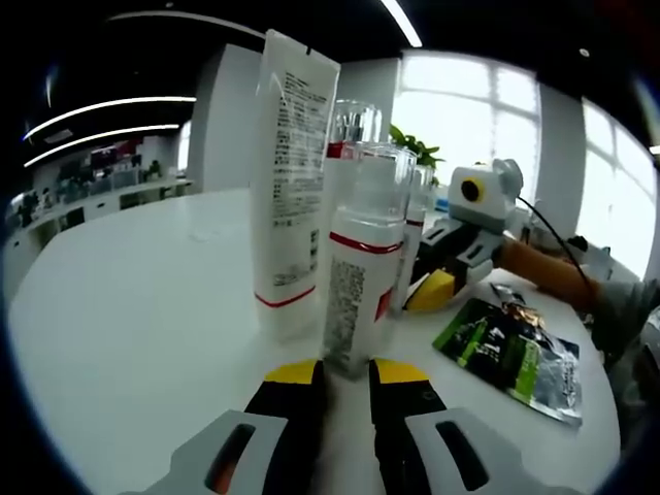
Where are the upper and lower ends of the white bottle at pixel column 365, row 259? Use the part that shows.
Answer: column 384, row 143 and column 342, row 375
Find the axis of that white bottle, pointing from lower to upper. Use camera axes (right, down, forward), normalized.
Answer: [0.10, -0.94, -0.33]
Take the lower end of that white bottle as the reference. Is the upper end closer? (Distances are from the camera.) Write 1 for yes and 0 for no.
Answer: 1
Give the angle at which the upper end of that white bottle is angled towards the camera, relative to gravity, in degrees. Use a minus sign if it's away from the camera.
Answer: -1
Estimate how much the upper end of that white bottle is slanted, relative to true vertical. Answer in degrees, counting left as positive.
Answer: 0
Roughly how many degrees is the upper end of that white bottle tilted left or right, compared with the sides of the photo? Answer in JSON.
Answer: {"direction": "right", "degrees": 10}
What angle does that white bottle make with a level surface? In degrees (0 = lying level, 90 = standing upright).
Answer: 89°.
